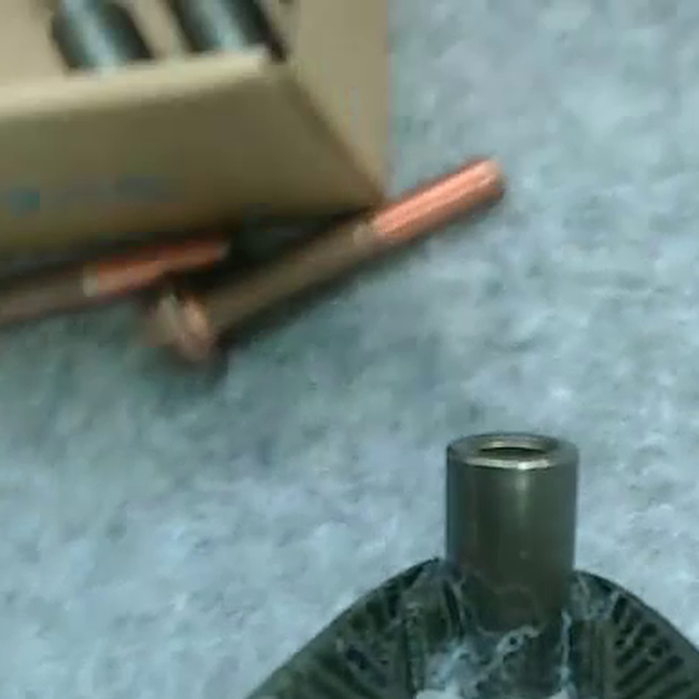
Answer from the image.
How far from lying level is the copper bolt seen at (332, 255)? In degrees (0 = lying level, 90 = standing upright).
4 degrees
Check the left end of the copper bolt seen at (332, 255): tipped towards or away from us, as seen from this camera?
Away
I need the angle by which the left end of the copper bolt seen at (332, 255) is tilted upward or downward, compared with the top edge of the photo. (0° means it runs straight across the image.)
26 degrees down
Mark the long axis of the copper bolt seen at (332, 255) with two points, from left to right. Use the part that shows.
(149, 344) and (502, 171)
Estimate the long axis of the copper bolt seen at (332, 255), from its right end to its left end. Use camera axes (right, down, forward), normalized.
(-0.87, 0.45, 0.18)
